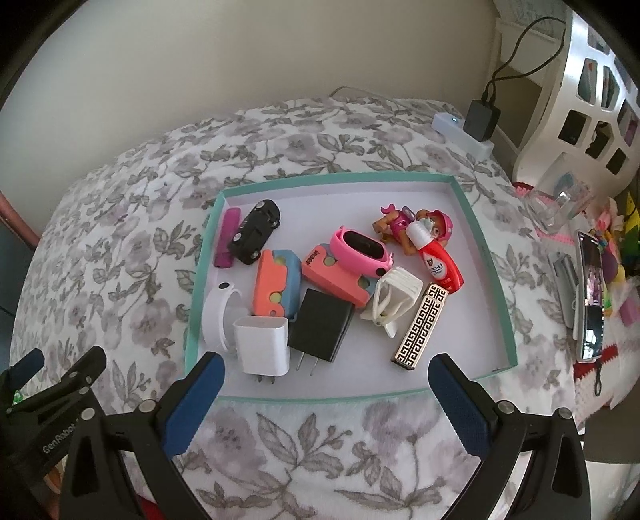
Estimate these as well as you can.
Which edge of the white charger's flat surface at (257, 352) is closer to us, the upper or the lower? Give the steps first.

Normal (right, down, forward): x=-0.05, y=0.08, z=-1.00
Result: the upper edge

